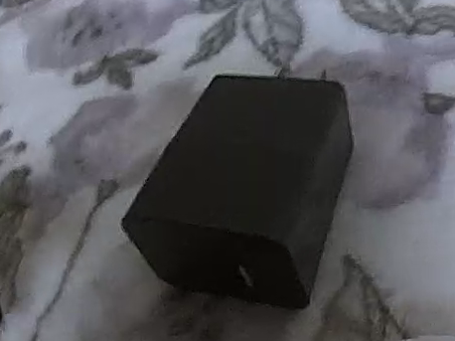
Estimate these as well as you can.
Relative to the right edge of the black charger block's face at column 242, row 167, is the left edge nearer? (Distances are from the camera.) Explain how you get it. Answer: Normal (right, down, forward): [-0.23, -0.65, -0.72]
Result: No.
